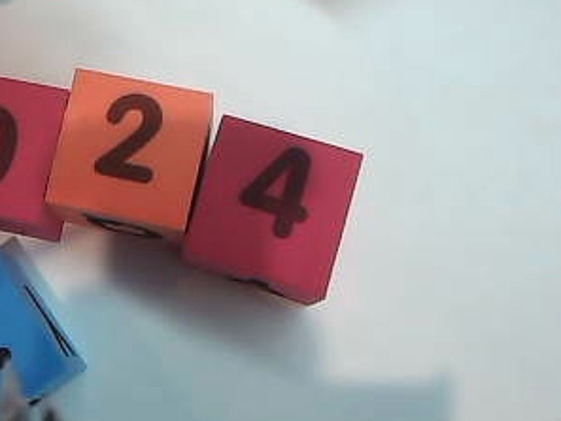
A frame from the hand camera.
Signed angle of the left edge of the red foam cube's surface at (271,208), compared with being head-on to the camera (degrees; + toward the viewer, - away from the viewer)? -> 5
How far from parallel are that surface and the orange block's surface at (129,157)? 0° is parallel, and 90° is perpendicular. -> 0°.
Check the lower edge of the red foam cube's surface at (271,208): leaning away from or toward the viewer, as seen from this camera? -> Toward.
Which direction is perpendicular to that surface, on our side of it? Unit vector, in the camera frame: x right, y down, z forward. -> [0.10, -0.16, -0.98]
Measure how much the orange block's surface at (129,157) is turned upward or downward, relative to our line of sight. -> 13° up.
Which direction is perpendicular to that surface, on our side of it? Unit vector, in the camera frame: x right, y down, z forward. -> [0.10, -0.16, -0.98]
